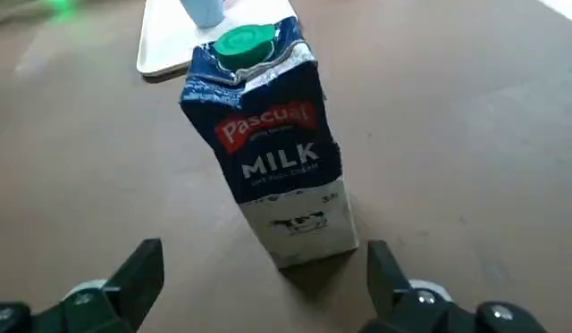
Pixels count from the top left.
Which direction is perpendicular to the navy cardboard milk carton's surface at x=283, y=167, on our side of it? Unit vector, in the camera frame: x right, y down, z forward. (0.16, 0.75, -0.64)
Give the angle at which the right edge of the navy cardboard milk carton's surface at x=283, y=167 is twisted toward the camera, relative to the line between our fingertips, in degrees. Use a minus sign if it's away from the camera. -9
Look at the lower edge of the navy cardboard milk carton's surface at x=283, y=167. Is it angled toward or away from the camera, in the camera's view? away
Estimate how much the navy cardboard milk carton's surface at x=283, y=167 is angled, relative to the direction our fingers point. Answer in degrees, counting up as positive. -36
